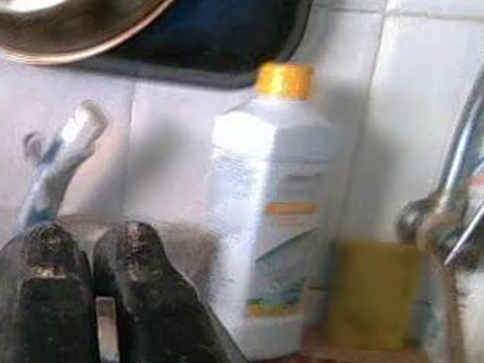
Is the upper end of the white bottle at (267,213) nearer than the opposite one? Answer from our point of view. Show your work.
Ends: upper (278,64); lower (255,359)
Axis, lower to upper (right, down, forward): x=0.06, y=-0.99, z=-0.11
Result: yep
